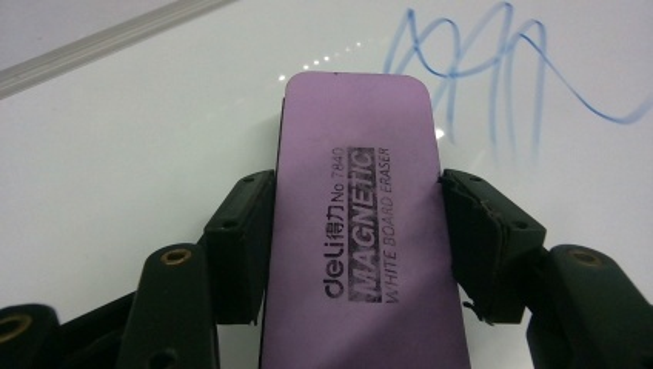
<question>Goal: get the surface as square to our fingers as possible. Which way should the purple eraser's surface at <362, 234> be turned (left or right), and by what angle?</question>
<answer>Turn it 3° left.</answer>
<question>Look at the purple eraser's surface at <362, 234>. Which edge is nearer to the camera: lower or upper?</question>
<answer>Lower.</answer>
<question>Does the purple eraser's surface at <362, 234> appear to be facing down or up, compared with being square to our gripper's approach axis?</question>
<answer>Up.</answer>
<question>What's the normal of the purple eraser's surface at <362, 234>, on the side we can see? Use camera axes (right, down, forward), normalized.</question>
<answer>(0.03, -0.43, -0.90)</answer>
